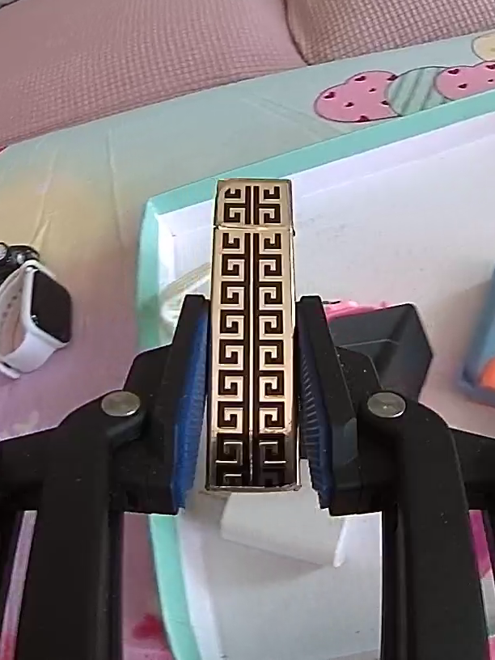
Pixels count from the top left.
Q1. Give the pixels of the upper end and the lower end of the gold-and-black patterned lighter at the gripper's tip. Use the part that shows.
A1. 248,178 and 256,492

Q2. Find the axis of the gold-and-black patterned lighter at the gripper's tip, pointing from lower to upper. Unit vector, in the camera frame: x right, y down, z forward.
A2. (-0.02, -0.94, 0.35)

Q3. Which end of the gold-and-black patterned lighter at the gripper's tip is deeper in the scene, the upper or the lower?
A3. upper

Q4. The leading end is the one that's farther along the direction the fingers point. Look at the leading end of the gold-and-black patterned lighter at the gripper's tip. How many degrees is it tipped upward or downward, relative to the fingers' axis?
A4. 37° up

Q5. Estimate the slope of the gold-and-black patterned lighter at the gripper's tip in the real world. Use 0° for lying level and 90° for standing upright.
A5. 8°

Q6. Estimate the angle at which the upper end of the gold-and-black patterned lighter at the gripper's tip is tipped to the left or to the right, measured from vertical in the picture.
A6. 2° left

